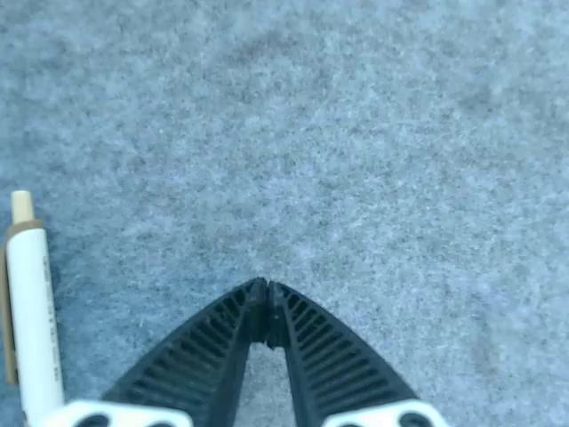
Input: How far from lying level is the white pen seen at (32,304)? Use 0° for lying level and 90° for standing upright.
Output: 3°.
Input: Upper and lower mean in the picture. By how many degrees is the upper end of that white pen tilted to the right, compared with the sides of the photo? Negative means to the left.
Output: -6
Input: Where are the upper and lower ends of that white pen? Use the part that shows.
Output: (21,191) and (45,423)
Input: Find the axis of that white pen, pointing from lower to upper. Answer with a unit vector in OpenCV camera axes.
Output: x=-0.15, y=-0.98, z=0.10
